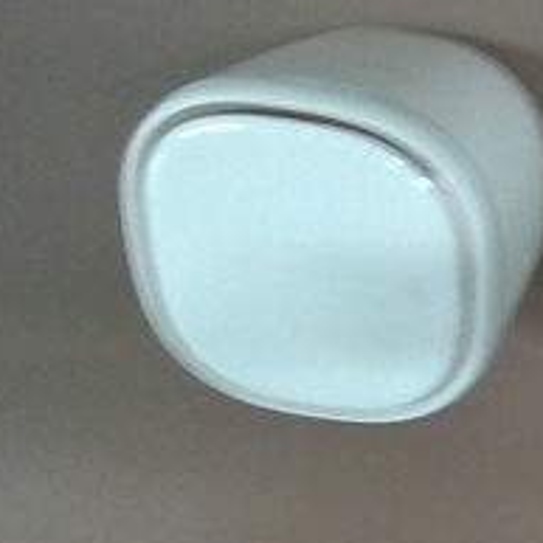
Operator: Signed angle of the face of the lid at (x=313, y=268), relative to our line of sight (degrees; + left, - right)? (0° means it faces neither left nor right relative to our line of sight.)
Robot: 25
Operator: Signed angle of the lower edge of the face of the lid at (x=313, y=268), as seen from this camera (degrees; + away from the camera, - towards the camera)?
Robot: 25
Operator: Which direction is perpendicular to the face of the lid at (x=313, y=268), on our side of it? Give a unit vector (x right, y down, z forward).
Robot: x=-0.41, y=0.39, z=-0.82
